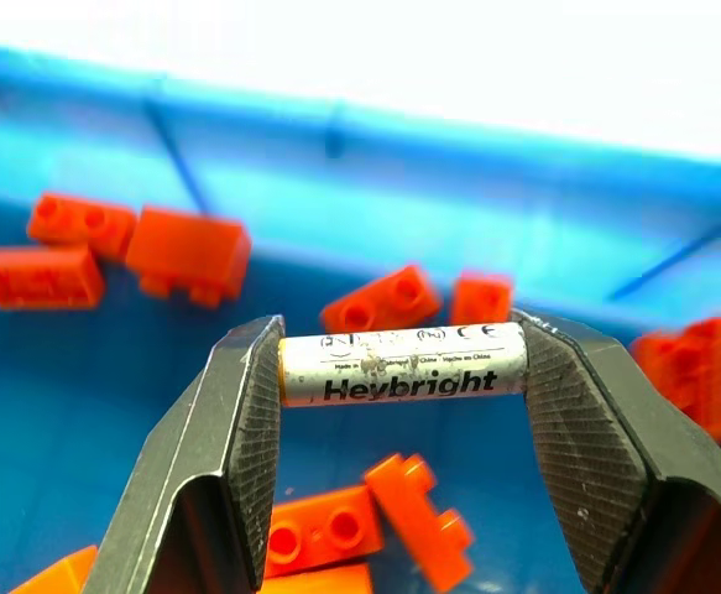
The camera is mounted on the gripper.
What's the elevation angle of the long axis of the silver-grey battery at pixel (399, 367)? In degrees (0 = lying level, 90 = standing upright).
1°.
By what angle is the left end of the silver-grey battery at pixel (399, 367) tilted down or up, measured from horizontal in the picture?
4° down.
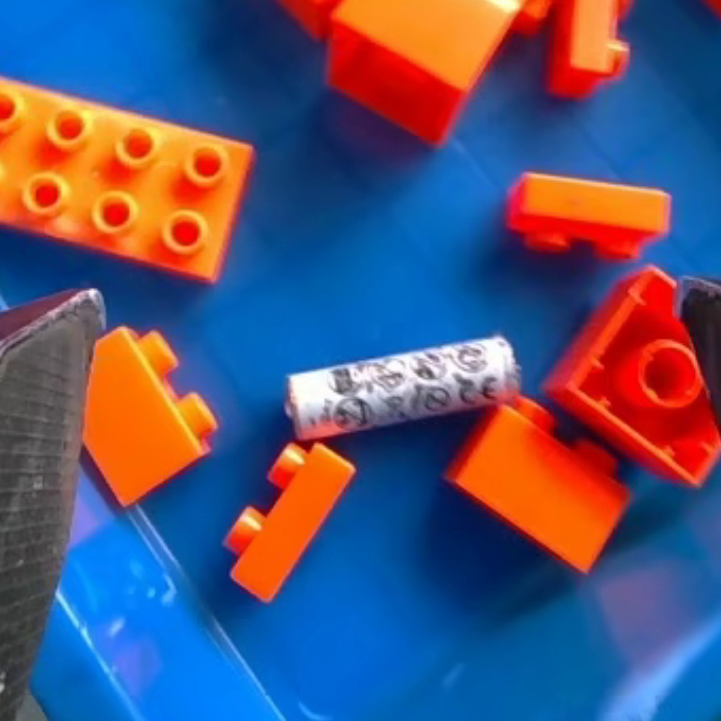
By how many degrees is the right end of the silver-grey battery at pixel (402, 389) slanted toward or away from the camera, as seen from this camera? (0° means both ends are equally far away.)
6° away from the camera.
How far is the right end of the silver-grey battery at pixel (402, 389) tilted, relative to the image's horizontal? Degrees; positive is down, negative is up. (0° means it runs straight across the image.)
-12
